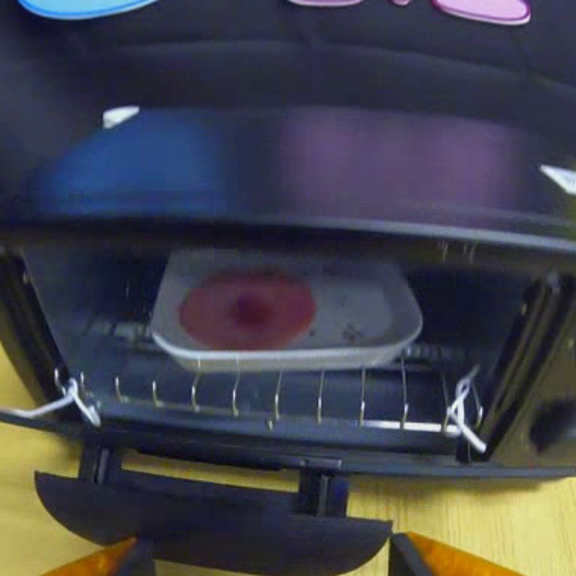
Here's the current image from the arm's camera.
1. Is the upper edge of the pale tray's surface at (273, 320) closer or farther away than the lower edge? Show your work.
Normal (right, down, forward): [0.01, -0.83, -0.56]
Result: farther away
